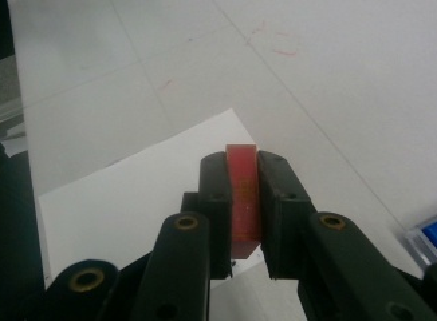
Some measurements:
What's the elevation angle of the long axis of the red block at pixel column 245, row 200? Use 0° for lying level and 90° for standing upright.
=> 2 degrees
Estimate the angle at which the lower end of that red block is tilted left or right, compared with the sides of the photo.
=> 3 degrees right
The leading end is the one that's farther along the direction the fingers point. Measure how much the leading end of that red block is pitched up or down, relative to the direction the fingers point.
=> 40 degrees up
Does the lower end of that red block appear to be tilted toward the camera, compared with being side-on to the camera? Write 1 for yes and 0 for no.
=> 1
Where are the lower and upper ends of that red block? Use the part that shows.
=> column 248, row 258 and column 241, row 144
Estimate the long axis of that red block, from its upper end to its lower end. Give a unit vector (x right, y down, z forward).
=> (0.01, 0.85, -0.53)
